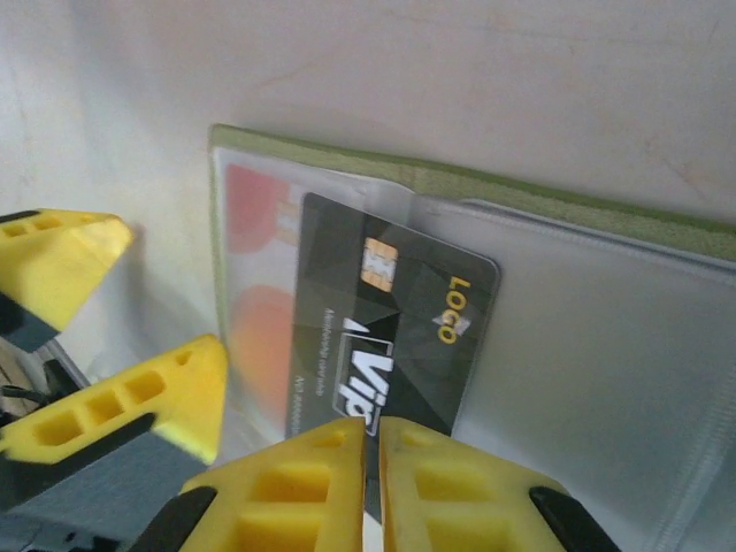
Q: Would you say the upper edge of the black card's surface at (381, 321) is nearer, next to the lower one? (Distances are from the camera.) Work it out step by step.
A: Normal (right, down, forward): (-0.63, 0.21, -0.75)
Result: yes
